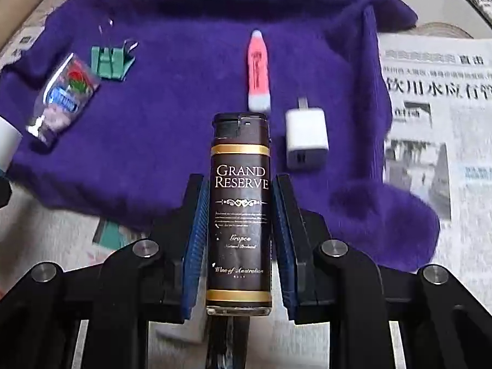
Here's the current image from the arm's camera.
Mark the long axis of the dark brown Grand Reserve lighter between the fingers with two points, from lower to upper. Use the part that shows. (237, 315) and (240, 113)
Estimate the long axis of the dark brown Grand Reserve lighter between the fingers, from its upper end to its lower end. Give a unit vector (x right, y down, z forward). [-0.01, 0.91, -0.42]
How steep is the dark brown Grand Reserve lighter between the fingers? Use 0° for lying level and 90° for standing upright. 0°
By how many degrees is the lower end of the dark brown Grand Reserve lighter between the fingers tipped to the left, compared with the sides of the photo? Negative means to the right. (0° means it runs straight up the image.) 1
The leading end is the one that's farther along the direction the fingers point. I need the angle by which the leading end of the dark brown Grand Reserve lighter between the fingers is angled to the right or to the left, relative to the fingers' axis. 1° to the right
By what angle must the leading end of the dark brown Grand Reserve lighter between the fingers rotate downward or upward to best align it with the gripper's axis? Turn it 36° downward
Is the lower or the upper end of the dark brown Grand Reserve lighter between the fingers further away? The upper end
